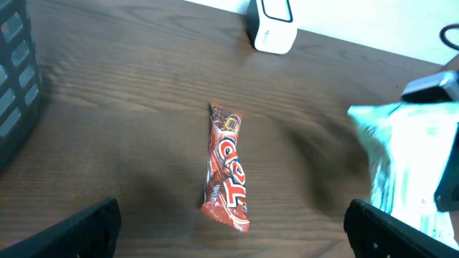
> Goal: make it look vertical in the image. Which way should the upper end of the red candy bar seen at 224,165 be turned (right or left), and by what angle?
turn it right by 2°
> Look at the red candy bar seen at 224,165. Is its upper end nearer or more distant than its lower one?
more distant
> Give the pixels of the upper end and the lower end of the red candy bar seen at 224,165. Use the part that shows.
222,102 and 226,233
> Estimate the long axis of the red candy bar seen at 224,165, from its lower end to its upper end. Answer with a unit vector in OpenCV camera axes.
(-0.04, -0.71, 0.71)
